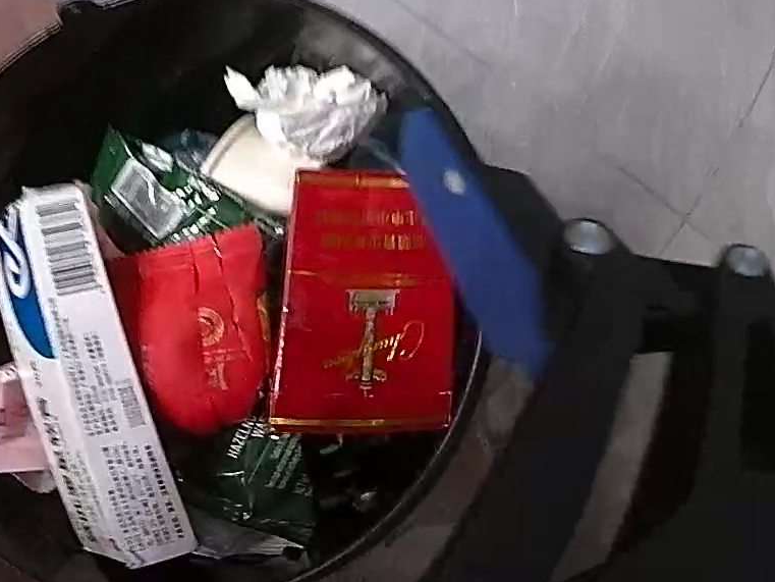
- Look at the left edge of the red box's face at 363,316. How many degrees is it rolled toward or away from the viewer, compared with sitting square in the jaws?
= away by 5°
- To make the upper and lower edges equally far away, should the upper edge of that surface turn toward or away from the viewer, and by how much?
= turn it toward the viewer by 4°
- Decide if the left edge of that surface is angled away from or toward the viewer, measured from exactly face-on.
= toward
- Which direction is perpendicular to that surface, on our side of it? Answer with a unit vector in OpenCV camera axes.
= (0.22, -0.11, -0.97)
